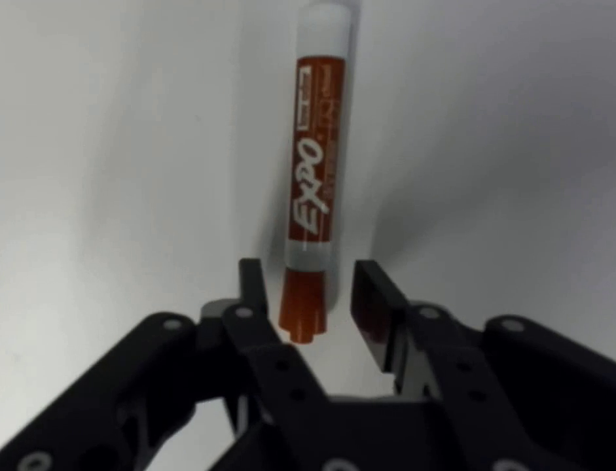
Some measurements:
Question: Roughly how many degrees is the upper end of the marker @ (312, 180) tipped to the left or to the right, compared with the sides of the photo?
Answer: right by 4°

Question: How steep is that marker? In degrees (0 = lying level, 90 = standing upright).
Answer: 1°

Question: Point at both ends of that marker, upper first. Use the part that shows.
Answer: (324, 3) and (301, 343)

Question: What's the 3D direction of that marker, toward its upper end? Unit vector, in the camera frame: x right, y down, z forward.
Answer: (0.06, -0.99, -0.11)

